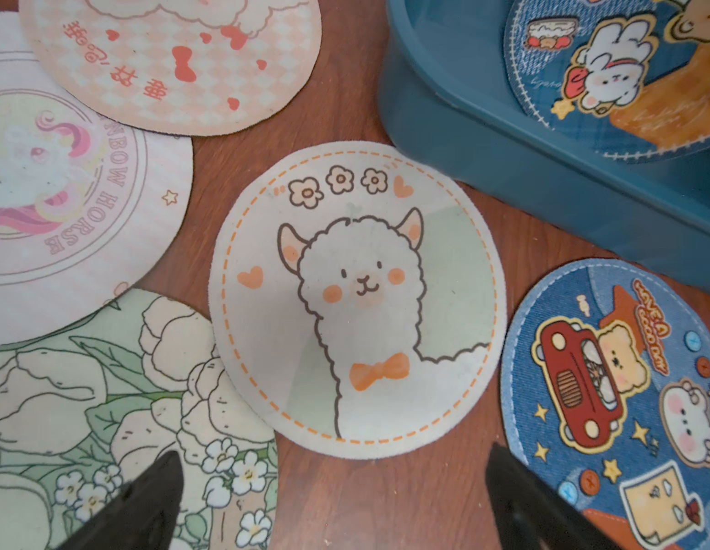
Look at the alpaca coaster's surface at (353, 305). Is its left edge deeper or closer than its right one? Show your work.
Normal (right, down, forward): (0.22, -0.22, -0.95)
Result: closer
